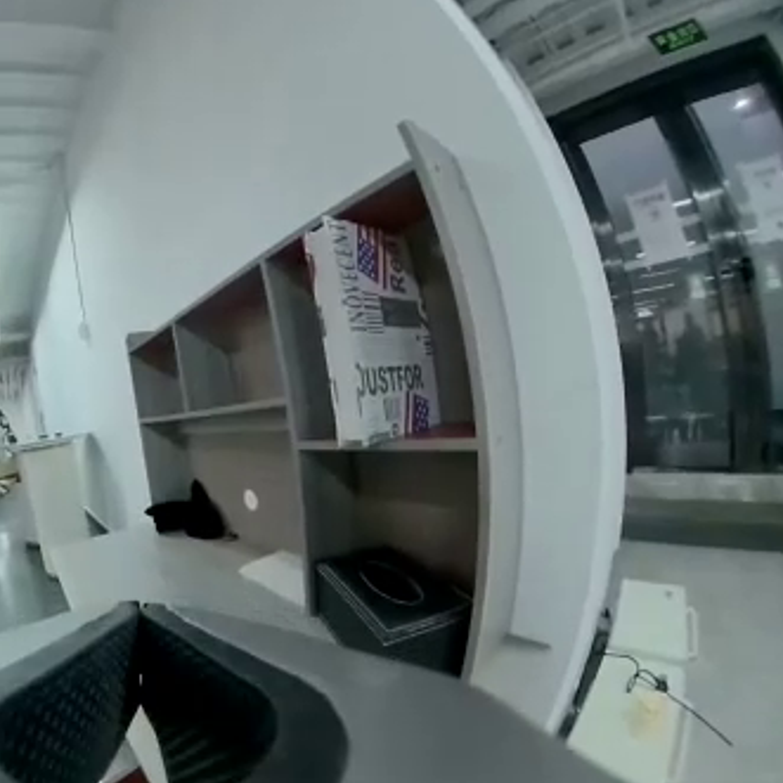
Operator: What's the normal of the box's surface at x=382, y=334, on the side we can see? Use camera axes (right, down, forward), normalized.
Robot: (0.83, -0.10, -0.55)
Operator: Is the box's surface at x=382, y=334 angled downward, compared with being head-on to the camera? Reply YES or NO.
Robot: NO
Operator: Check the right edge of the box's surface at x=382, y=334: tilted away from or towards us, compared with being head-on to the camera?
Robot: Away from us
